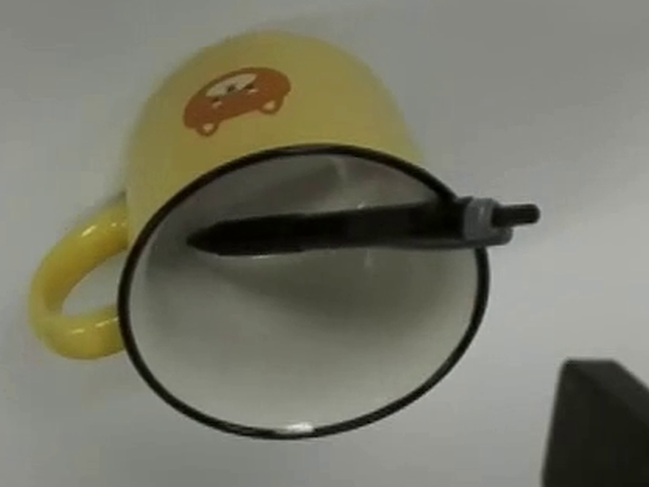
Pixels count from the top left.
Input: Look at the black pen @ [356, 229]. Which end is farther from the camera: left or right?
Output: Left
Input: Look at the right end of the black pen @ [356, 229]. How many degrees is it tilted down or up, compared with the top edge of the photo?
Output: Up by 4 degrees
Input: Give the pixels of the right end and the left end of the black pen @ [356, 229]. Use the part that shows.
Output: [539, 217] and [187, 240]
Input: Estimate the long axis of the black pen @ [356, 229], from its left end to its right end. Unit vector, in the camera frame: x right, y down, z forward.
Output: [0.65, -0.03, -0.76]
